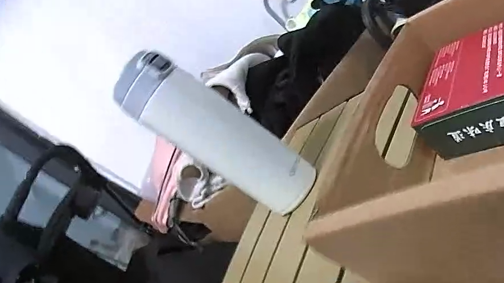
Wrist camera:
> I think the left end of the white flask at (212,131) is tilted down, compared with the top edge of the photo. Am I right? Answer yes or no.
No
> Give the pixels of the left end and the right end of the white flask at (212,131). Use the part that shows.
(122,68) and (305,199)
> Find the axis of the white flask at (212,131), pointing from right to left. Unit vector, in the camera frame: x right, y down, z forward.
x=-0.78, y=-0.60, z=-0.19
